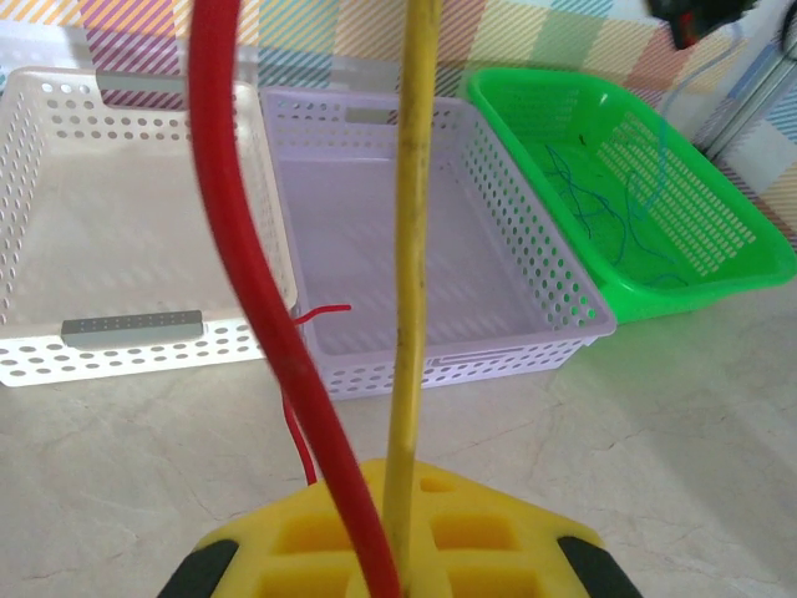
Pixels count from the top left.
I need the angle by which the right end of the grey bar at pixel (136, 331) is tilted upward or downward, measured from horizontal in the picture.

5° up

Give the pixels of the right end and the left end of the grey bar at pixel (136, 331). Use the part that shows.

(202, 324) and (61, 338)

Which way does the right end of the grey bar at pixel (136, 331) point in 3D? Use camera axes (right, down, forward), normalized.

x=0.93, y=-0.08, z=0.36

